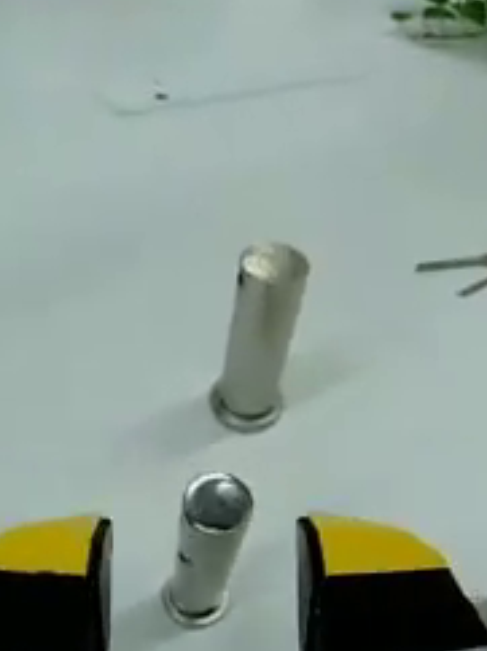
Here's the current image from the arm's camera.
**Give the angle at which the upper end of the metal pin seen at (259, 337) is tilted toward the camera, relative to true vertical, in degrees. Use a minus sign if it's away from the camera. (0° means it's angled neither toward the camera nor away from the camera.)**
-3

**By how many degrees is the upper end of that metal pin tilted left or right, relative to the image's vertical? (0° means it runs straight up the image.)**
12 deg right

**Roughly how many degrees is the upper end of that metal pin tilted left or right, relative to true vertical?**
0 deg

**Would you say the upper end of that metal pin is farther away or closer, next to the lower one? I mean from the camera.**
Closer

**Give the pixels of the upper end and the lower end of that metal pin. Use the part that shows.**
(278, 243) and (238, 429)

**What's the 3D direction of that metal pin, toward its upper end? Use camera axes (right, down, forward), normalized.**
x=0.13, y=-0.74, z=-0.66

